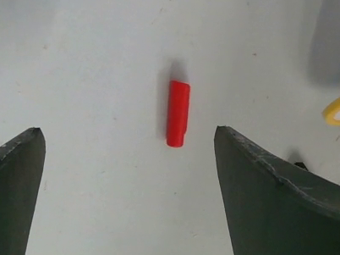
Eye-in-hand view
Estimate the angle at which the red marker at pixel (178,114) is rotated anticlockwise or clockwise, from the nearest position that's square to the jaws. 4° clockwise
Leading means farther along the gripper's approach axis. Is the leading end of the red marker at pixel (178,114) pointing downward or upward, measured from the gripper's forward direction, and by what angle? 52° up
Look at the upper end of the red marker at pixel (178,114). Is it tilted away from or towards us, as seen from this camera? towards
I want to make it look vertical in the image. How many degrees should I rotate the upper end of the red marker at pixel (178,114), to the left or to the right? turn it 5° left
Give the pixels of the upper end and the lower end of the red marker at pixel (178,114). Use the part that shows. (180,81) and (175,147)
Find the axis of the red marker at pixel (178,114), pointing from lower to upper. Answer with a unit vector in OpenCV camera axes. [0.08, -0.95, -0.30]
